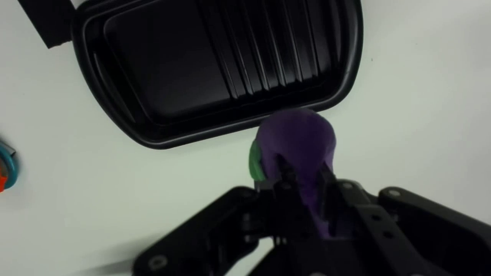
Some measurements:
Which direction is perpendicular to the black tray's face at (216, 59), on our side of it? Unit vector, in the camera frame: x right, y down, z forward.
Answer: x=-0.08, y=0.50, z=-0.86
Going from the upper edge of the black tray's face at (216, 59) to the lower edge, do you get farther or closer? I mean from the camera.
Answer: Farther.
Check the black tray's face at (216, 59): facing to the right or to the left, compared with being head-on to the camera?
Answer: Left.
